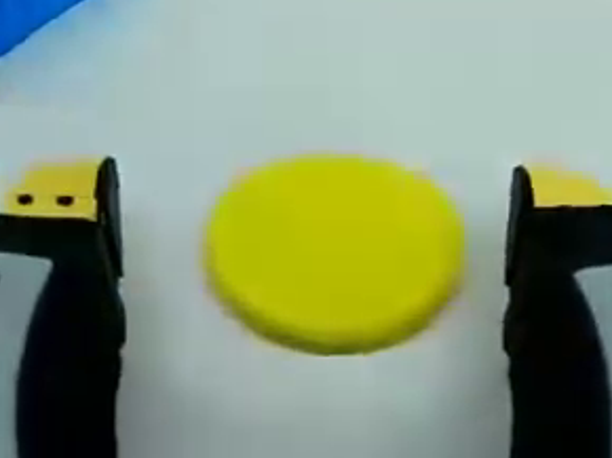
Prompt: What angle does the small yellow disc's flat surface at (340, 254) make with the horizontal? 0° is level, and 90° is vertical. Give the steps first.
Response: Normal (right, down, forward): (0.00, -0.62, -0.79)
Up: (-0.01, -0.67, -0.74)
Result: 4 deg.

